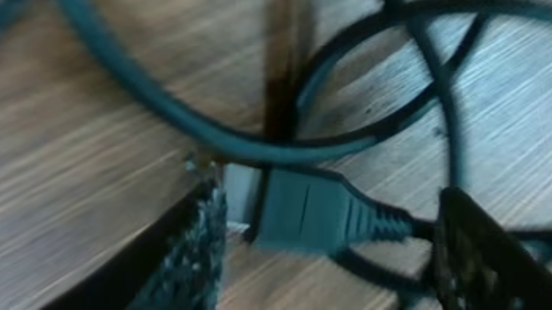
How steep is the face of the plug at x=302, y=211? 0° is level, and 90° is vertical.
24 degrees.
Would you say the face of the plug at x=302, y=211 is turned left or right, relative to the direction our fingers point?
Right.
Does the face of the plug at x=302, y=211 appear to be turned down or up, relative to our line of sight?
Down.
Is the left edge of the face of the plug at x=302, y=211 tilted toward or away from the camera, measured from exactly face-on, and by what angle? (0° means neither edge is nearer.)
15 degrees toward.
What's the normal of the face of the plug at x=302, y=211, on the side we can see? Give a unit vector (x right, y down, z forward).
(0.19, 0.23, -0.95)
